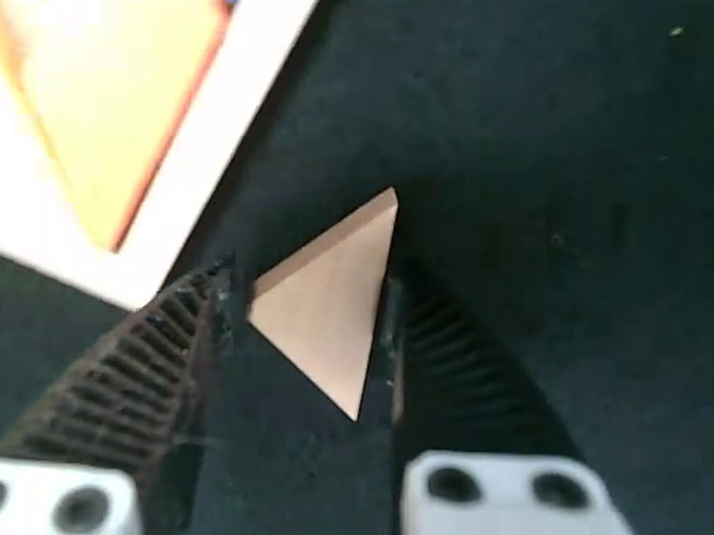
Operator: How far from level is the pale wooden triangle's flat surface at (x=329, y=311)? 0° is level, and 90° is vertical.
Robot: 1 degree
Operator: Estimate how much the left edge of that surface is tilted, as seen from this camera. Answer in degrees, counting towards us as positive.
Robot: 2
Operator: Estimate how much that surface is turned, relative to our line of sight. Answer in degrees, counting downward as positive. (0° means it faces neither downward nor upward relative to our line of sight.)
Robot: 39
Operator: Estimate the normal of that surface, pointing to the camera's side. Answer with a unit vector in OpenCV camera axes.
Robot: x=0.07, y=0.57, z=-0.82
